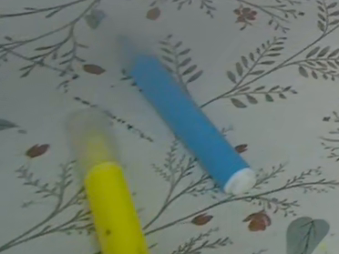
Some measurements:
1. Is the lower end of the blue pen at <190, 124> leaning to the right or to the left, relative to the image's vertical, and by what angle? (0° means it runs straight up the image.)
right by 39 degrees
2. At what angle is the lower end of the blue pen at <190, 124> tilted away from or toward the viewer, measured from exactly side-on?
toward by 36 degrees
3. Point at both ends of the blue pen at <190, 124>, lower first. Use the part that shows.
<246, 193> and <129, 50>
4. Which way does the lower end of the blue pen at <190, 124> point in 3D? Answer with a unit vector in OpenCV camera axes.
[0.46, 0.67, -0.58]
